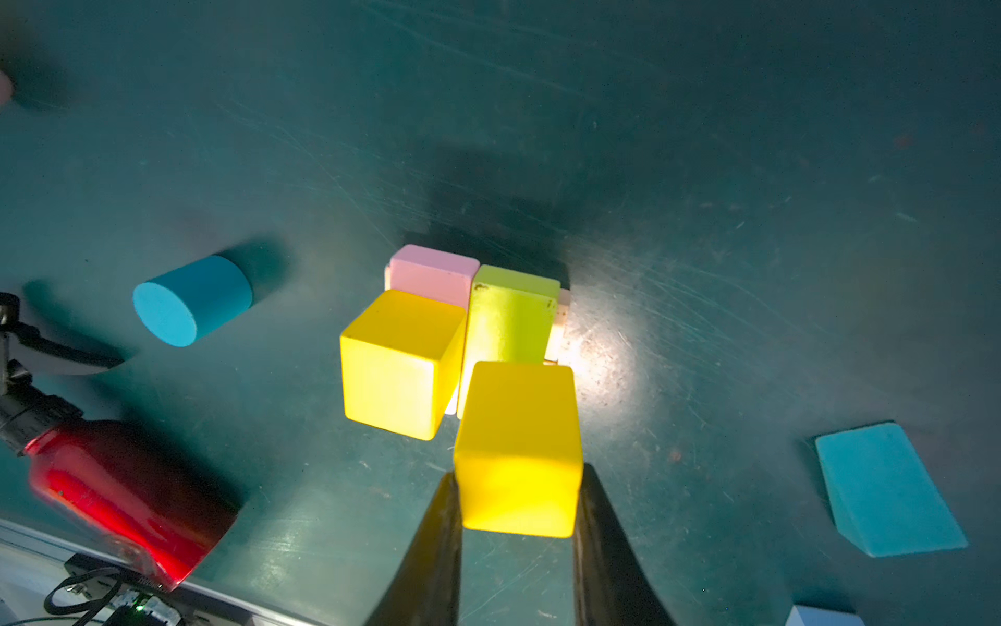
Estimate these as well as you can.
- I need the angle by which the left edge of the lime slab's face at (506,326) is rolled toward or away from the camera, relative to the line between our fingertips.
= 9 degrees away
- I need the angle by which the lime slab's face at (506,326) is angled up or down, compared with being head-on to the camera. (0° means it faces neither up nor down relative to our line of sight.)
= 28 degrees down
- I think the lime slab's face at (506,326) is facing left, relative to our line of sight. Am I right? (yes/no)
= yes
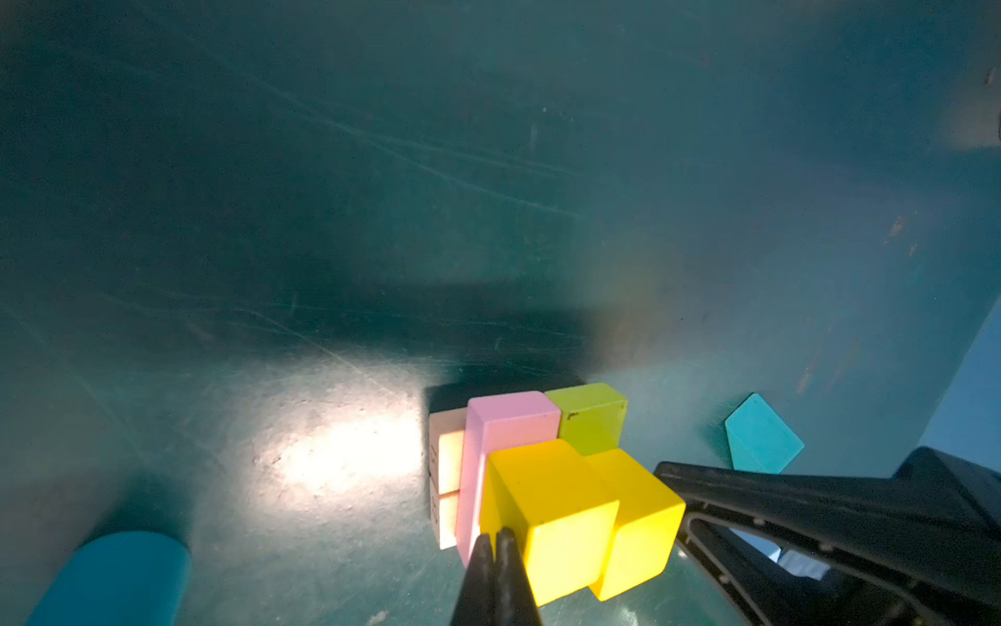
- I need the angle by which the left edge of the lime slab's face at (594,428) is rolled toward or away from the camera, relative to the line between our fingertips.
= 25 degrees toward
